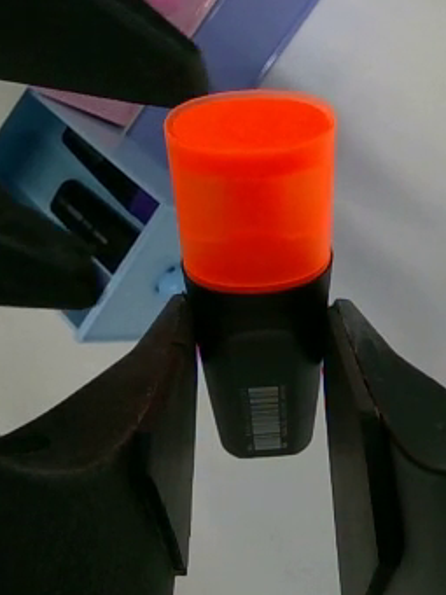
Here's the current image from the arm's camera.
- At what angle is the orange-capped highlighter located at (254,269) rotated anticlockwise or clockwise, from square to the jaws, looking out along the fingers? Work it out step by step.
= Ends: upper (251,90); lower (258,455)
Axis, lower to upper (right, down, forward): x=-0.05, y=-0.68, z=-0.73
Fingers: x=0.04, y=-0.83, z=0.56
Result: 0°
